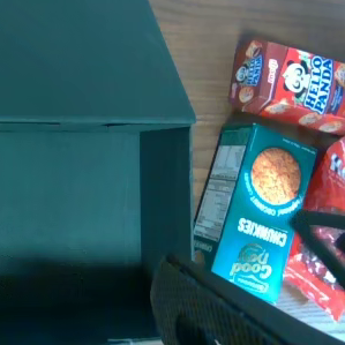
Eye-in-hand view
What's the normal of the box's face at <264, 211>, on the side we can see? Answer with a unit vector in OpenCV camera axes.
(0.56, 0.04, -0.83)
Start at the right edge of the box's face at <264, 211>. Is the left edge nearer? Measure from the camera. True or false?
true
